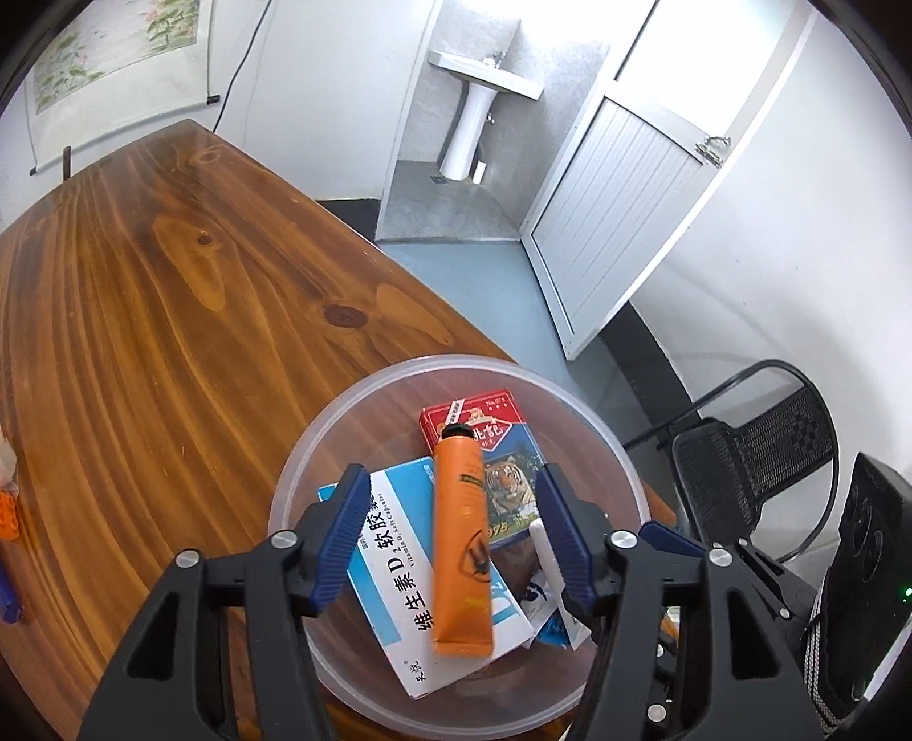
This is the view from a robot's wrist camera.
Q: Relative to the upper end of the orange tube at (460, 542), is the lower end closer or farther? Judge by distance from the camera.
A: Closer
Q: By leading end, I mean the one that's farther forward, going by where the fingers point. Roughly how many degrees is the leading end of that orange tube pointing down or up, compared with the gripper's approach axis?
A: 32° up
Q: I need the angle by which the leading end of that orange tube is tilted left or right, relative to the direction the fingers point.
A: 0°
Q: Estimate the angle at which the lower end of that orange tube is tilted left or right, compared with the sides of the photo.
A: 1° right
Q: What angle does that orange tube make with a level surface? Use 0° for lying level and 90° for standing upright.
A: 11°
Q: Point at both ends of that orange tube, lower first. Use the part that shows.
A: (462, 658) and (458, 424)
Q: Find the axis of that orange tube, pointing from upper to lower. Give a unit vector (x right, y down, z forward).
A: x=0.02, y=0.72, z=-0.70
